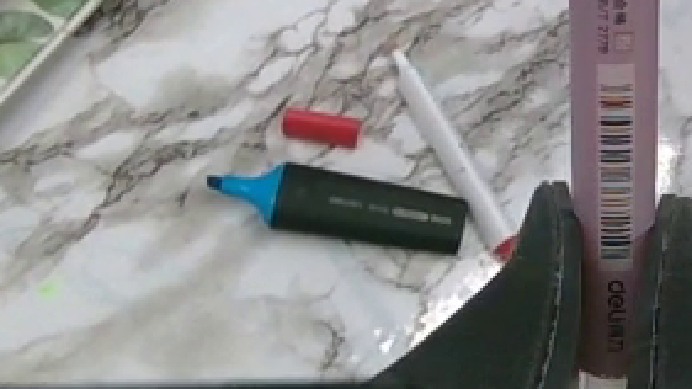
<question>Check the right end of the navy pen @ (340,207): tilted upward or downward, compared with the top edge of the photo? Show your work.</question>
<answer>Ends: right (465,227); left (206,184)
Result: downward</answer>
